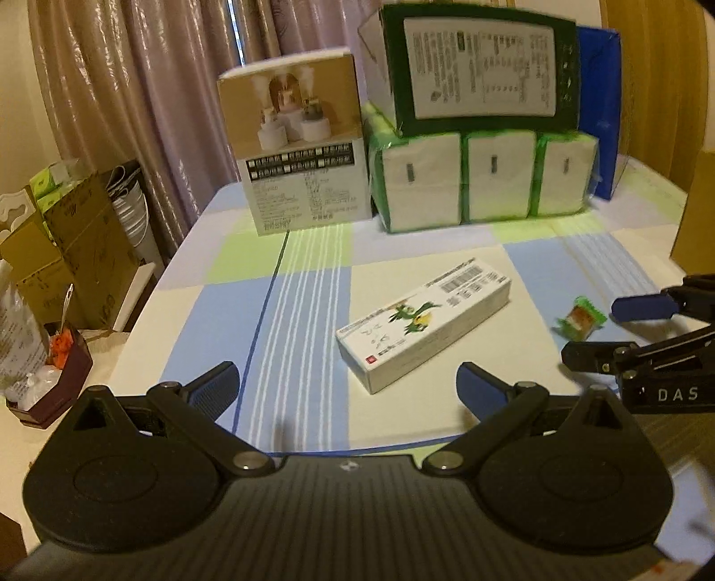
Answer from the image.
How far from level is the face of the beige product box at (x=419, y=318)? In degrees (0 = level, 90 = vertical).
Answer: 1°
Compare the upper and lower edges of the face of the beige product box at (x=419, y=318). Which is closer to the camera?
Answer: the lower edge
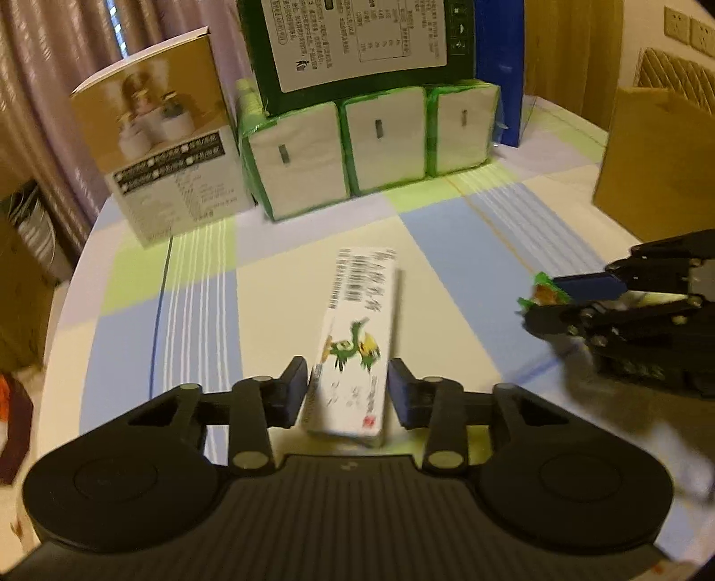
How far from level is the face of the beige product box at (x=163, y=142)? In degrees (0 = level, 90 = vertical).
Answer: 89°
